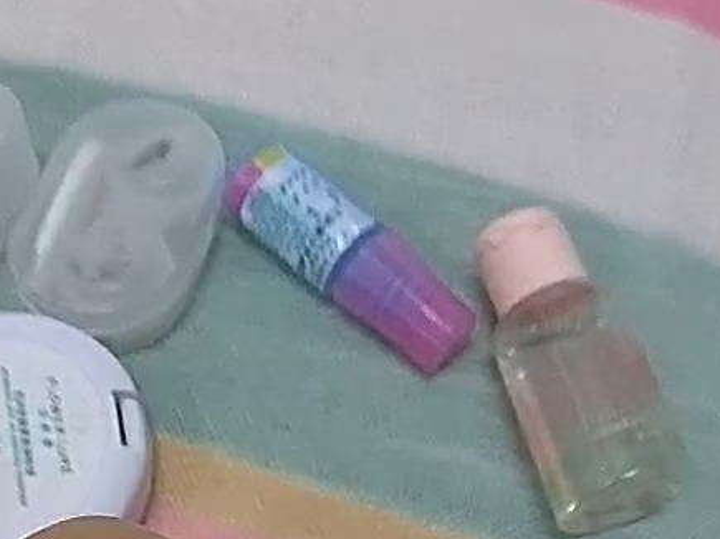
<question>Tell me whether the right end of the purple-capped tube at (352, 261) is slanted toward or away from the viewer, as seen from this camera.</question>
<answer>Toward.</answer>
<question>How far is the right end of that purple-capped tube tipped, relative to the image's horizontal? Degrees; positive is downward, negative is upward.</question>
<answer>40</answer>
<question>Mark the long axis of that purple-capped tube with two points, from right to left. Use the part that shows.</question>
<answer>(462, 356) and (238, 169)</answer>
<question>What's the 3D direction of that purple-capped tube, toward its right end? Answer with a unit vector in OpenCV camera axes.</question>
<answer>[0.76, 0.63, -0.16]</answer>
